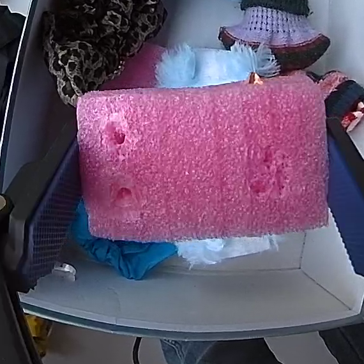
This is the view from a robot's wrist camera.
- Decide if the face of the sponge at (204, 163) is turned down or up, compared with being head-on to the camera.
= Down.
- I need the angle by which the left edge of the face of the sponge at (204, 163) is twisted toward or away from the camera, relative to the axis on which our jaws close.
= 0°.
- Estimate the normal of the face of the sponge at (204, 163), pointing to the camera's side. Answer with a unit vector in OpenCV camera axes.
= x=-0.04, y=0.27, z=-0.96
